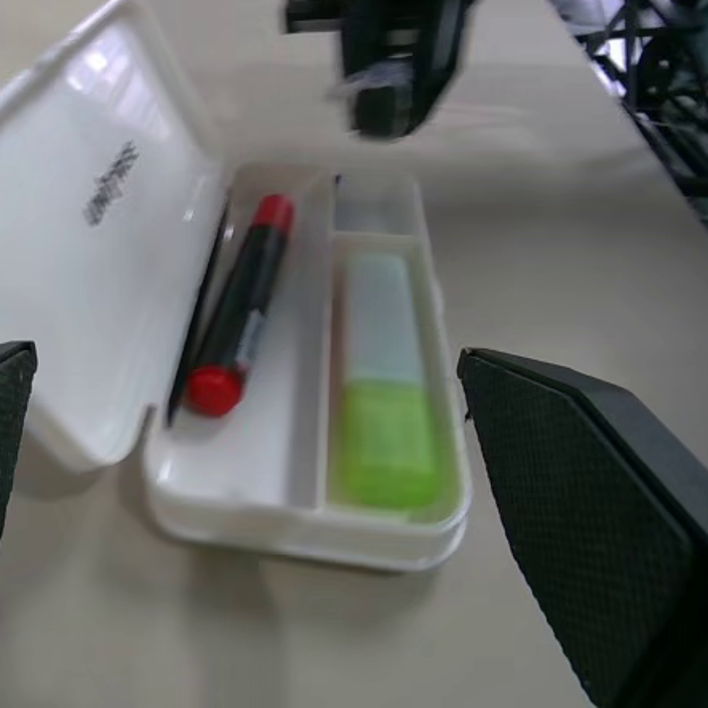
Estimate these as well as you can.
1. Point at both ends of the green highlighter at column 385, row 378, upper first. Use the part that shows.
column 377, row 251 and column 392, row 509
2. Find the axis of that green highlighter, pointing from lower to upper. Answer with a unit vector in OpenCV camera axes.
x=0.00, y=-0.65, z=0.76
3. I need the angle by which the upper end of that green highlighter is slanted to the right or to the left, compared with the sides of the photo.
3 degrees to the left
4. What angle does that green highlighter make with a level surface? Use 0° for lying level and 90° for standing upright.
4 degrees
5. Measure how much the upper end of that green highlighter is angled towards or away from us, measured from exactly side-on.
50 degrees away from us
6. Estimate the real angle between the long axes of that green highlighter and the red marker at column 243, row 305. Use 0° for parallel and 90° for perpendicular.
5 degrees
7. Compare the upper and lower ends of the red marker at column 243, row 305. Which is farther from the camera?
the upper end
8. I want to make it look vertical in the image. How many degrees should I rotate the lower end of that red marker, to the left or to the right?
turn it 17 degrees to the right
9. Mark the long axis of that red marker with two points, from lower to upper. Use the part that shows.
column 209, row 415 and column 278, row 194
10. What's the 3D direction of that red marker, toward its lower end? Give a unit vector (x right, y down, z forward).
x=-0.07, y=0.68, z=-0.73
